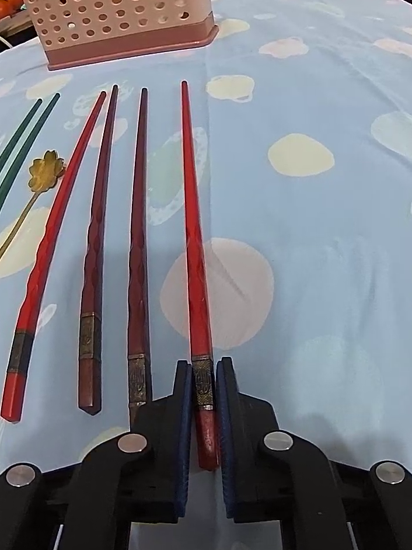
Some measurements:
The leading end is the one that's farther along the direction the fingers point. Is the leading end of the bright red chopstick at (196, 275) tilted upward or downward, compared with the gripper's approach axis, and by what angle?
Up by 43°.

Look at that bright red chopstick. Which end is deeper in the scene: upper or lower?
Upper.

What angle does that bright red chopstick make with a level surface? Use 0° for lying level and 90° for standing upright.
1°.

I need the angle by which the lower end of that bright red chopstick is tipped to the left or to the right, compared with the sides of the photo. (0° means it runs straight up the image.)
Right by 4°.

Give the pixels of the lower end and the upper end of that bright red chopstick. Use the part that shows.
(209, 470) and (184, 81)

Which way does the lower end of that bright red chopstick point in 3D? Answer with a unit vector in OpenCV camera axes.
x=0.07, y=0.83, z=-0.55

